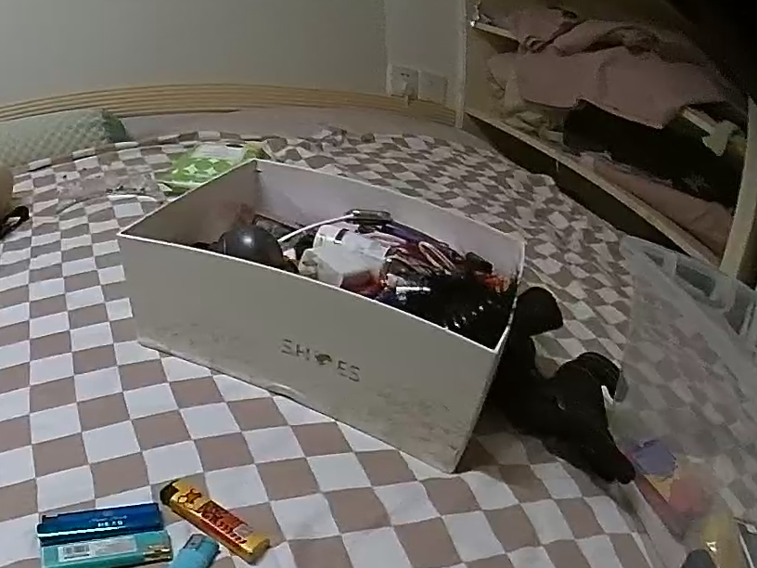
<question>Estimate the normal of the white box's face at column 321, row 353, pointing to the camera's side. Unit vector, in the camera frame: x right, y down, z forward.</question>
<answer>(-0.31, 0.39, -0.86)</answer>
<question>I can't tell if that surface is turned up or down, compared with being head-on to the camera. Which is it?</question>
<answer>Down.</answer>
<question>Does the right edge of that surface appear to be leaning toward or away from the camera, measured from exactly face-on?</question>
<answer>Toward.</answer>
